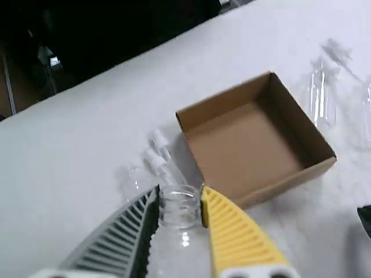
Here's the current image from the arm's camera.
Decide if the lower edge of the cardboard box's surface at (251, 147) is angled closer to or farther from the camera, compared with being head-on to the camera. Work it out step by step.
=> Normal (right, down, forward): (-0.10, -0.38, -0.92)
Result: closer
